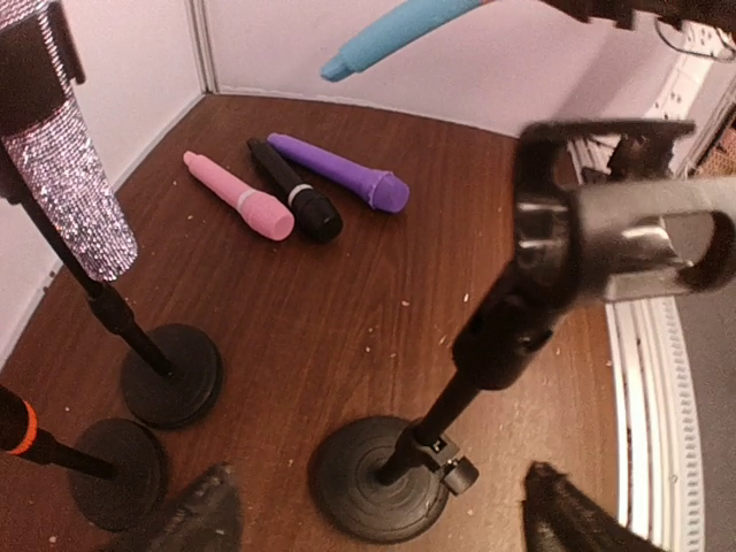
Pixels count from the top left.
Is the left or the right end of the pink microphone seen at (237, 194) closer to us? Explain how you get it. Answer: Ends: left (185, 153); right (289, 234)
Axis, right to left (right, down, forward): x=-0.73, y=-0.54, z=0.43
Result: right
